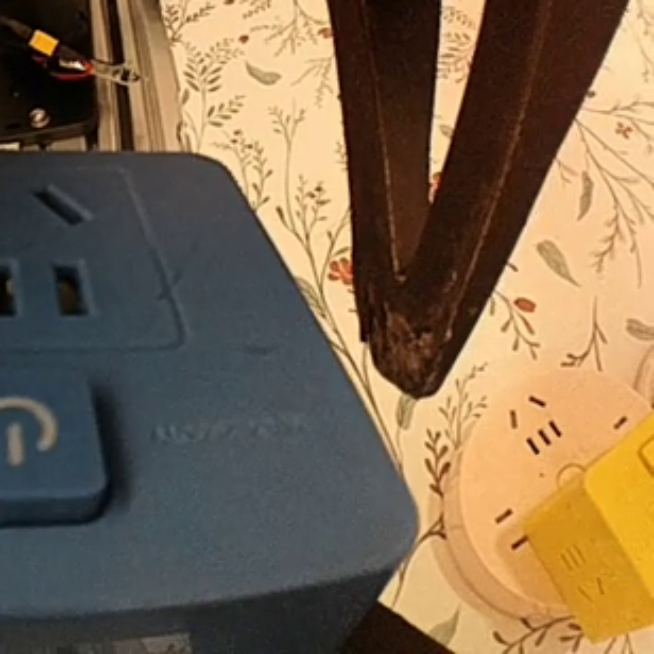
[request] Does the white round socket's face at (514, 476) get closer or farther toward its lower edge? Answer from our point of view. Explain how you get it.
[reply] Normal (right, down, forward): (0.04, -0.49, -0.87)
Result: Closer
